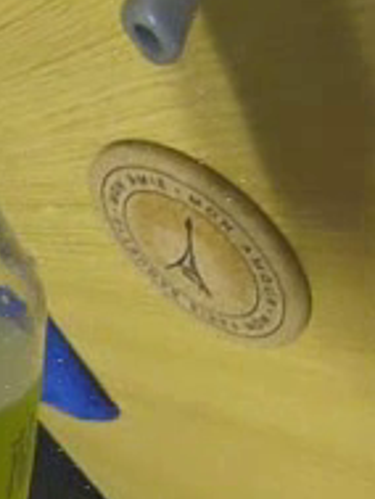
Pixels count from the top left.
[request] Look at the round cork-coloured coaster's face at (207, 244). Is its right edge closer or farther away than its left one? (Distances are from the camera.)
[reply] Closer
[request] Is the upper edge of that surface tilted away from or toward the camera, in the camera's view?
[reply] Toward the camera
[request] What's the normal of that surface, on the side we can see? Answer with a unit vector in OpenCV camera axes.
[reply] (-0.56, 0.65, -0.51)
